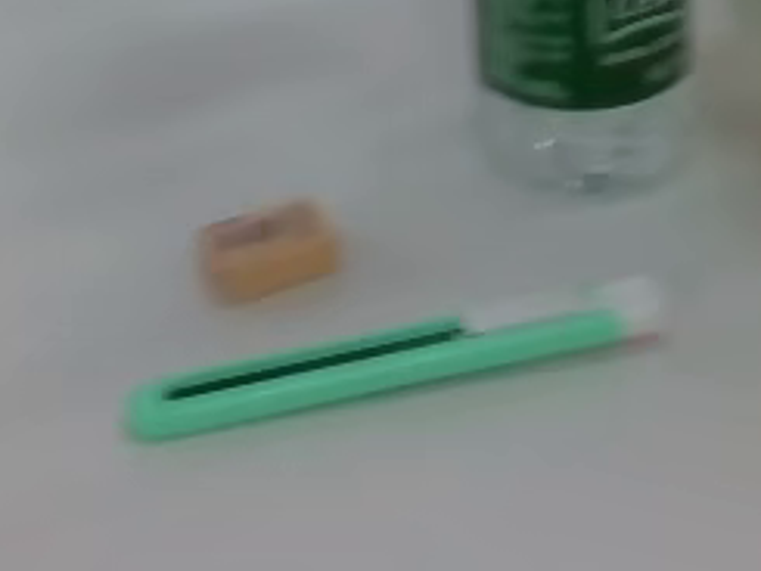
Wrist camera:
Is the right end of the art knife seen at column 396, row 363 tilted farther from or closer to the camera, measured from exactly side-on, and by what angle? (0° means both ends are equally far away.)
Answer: 5° farther from the camera
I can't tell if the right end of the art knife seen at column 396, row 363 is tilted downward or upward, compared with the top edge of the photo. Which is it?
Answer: Upward
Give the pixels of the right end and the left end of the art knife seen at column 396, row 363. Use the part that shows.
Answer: column 663, row 309 and column 125, row 418
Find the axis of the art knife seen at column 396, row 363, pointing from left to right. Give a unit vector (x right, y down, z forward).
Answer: [0.98, -0.19, 0.09]
